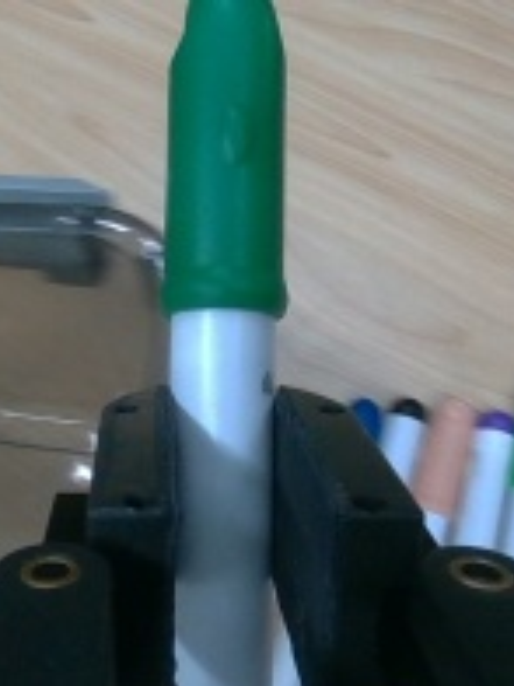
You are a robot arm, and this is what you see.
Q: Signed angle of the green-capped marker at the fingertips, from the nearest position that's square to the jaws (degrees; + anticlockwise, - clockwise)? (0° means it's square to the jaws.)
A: -3
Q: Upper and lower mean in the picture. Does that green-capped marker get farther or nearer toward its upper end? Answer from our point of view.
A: Farther.
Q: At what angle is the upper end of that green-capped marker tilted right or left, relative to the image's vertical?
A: 2° right.
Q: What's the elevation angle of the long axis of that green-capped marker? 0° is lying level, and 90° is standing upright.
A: 16°.
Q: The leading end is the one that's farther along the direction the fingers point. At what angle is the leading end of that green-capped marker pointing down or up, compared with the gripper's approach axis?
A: 70° up.
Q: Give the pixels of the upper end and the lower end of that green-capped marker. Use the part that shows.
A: <235, 1> and <222, 315>
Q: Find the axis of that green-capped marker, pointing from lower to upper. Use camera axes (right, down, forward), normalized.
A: (0.03, -0.99, 0.15)
